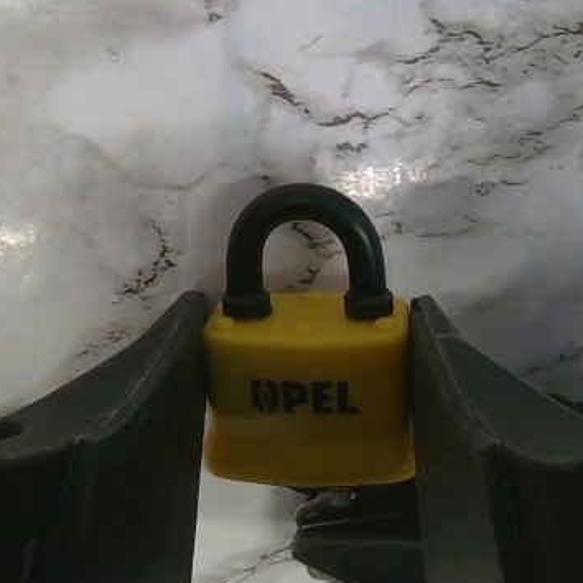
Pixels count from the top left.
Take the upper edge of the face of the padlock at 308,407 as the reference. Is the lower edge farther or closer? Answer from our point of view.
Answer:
farther
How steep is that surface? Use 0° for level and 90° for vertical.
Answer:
18°
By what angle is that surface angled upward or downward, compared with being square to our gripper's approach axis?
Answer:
up by 33°
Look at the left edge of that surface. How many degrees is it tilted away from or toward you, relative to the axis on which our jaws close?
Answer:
away by 2°
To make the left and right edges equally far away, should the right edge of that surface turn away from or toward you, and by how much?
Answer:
turn it away from me by 6°
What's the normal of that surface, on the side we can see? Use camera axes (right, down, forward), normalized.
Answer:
(-0.11, 0.38, -0.92)
